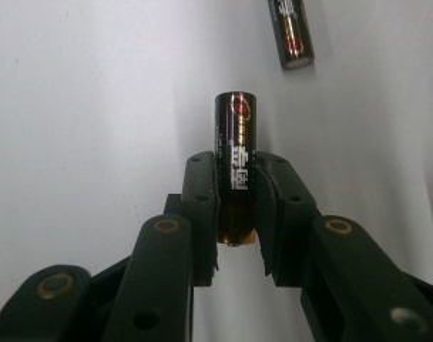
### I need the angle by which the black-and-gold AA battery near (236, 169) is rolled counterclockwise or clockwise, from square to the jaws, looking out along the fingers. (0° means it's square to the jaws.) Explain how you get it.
Ends: upper (236, 91); lower (235, 245)
Axis, lower to upper (right, down, forward): (0.01, -1.00, 0.05)
Fingers: (-0.02, -0.31, 0.95)
Result: Clockwise by 1 degree

